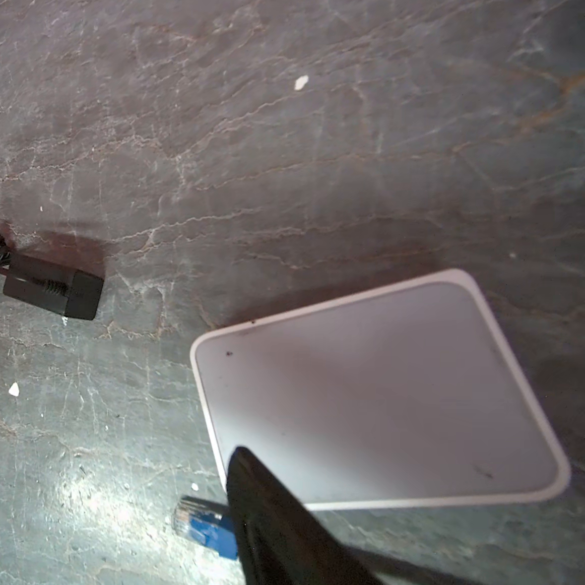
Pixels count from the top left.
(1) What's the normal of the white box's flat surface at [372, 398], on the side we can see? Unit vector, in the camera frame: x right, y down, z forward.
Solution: x=0.01, y=-0.13, z=-0.99
